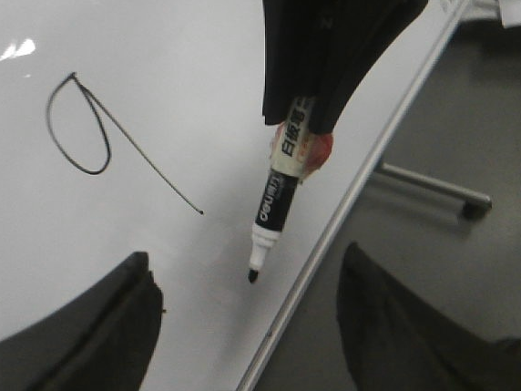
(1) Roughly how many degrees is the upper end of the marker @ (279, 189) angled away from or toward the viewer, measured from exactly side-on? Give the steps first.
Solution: Ends: upper (307, 96); lower (250, 282)
Axis, lower to upper (right, down, forward): [0.27, -0.91, -0.33]
Result: 18° toward
